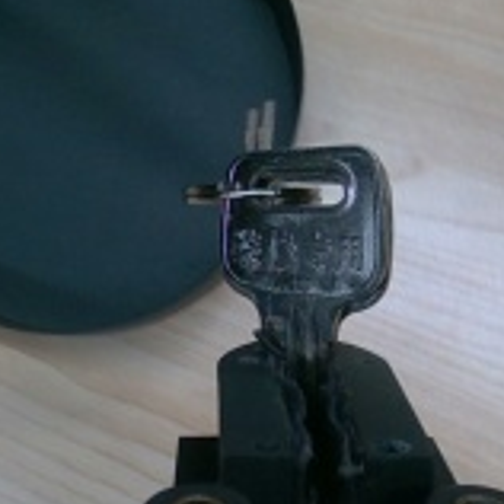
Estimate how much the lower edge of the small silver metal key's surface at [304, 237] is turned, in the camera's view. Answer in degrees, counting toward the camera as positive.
2

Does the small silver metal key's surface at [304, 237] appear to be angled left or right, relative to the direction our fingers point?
Left

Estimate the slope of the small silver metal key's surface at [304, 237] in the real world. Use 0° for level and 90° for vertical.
9°

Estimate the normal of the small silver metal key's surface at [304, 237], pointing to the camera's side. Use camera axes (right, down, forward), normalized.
(-0.13, -0.01, -0.99)

